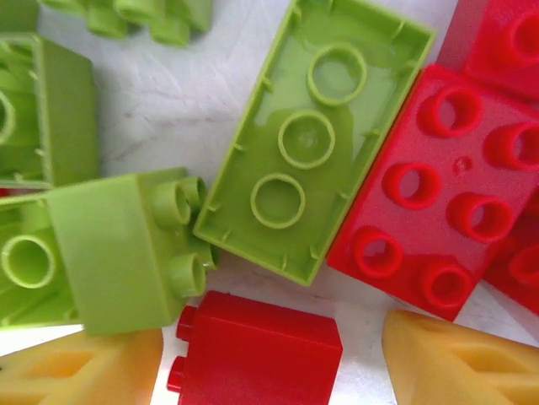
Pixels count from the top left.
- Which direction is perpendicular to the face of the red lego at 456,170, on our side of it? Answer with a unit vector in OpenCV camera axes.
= x=-0.11, y=0.13, z=-0.98
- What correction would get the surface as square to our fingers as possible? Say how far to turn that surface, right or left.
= turn it right by 7 deg
